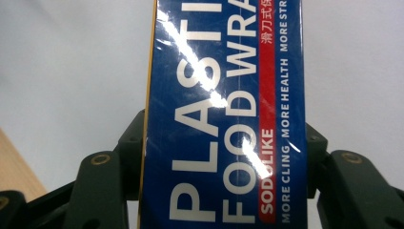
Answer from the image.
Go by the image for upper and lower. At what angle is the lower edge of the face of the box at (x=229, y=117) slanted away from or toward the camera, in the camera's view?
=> Toward by 8°.
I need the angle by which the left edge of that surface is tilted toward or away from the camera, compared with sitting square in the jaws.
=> Away by 3°.
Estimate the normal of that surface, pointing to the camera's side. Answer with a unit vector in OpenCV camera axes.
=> [-0.04, -0.15, -0.99]
